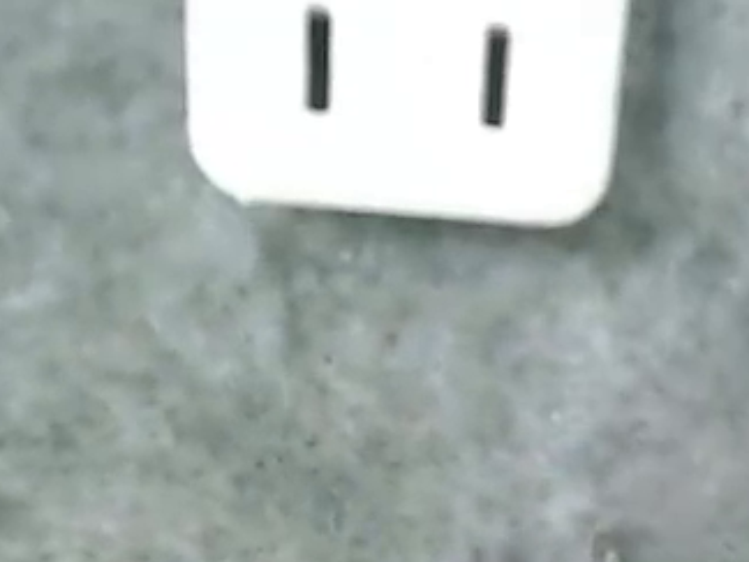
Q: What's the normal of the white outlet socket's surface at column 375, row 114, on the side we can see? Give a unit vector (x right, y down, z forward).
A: x=-0.02, y=0.12, z=-0.99
